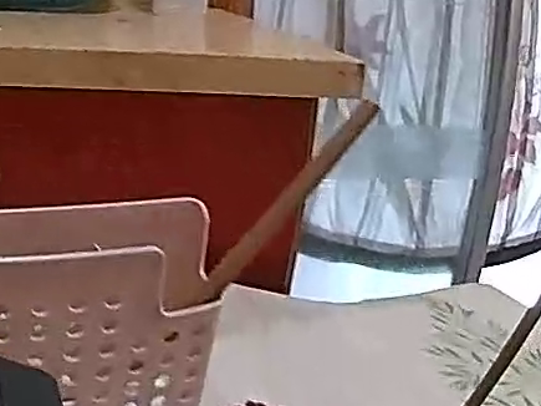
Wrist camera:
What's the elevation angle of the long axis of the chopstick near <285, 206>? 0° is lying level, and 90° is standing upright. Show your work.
Ends: lower <191, 306>; upper <373, 101>
Axis, upper to lower (right, down, forward): x=-0.65, y=0.71, z=0.26
Up: x=0.13, y=-0.95, z=-0.29
Result: 56°.
